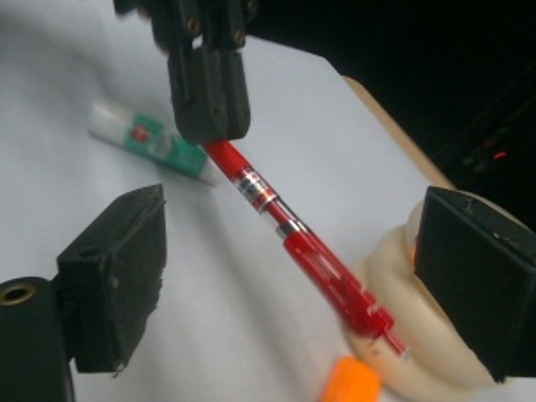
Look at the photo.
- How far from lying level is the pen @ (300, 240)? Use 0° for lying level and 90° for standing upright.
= 2 deg.
